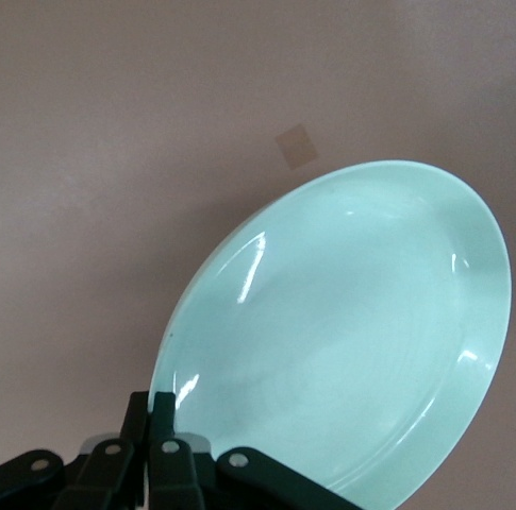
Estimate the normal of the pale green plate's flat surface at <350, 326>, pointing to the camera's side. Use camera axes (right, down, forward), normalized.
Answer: x=0.43, y=0.34, z=-0.84
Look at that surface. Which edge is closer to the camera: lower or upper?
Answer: The upper edge.
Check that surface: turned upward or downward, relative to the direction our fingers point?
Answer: Downward.
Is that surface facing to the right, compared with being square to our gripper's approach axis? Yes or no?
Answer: Yes.
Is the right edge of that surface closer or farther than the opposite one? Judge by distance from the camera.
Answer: Farther.
